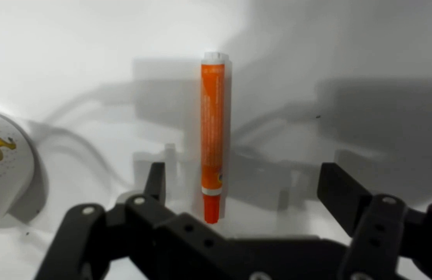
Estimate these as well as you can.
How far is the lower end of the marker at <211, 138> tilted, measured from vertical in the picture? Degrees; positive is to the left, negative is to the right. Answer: 1
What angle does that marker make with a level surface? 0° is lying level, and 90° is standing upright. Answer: 1°
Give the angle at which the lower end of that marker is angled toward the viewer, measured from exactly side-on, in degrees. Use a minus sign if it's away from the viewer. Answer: -19
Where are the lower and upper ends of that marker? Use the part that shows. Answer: <210, 223> and <213, 52>
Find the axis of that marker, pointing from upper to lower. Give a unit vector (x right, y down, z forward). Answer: [-0.02, 0.95, 0.31]
